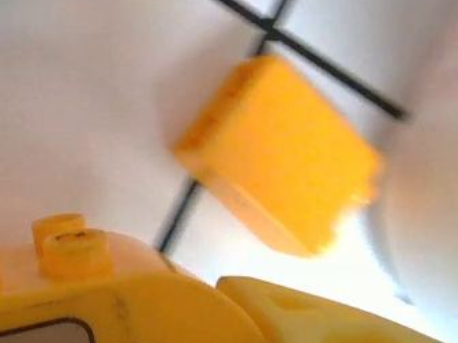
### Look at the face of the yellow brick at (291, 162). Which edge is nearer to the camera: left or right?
Left.

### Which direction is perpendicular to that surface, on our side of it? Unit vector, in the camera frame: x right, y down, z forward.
(0.52, 0.06, -0.85)

